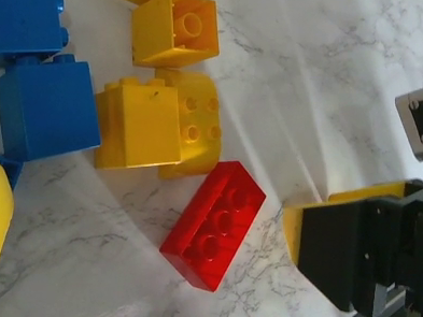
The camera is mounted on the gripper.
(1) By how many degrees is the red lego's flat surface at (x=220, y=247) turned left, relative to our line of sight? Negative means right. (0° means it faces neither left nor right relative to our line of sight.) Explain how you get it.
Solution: Normal (right, down, forward): x=0.54, y=-0.16, z=-0.83
Result: -34
